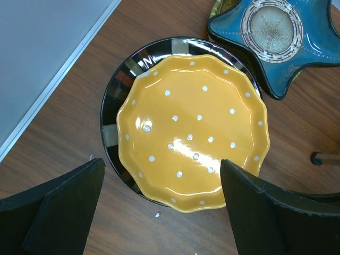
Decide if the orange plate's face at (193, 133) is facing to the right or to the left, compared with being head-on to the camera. Right.
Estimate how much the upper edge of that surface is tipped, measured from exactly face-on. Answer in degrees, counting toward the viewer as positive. -3
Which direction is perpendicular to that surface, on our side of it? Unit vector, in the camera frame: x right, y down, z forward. x=0.15, y=-0.08, z=-0.99
